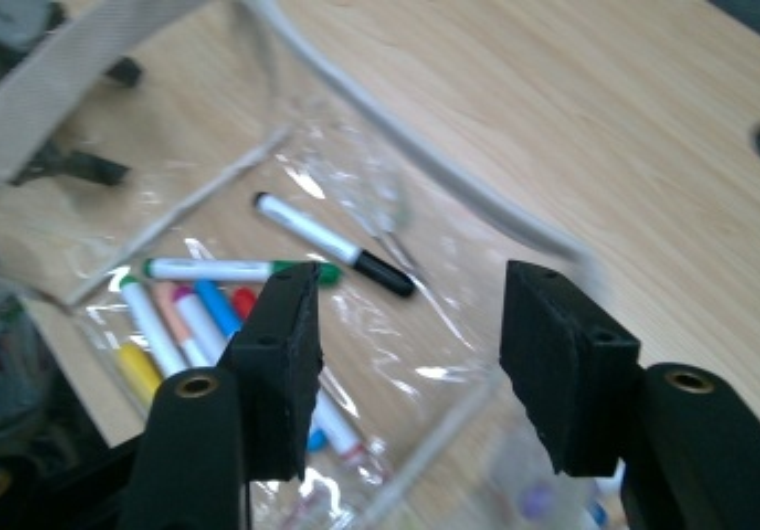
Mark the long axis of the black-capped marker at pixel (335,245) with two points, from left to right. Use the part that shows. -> (255,197) and (413,291)
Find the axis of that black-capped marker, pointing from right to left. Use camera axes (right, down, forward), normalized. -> x=-0.84, y=-0.50, z=0.21
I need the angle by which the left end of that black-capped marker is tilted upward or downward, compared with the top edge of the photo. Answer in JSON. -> {"direction": "up", "degrees": 31}
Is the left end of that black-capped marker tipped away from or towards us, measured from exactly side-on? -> away
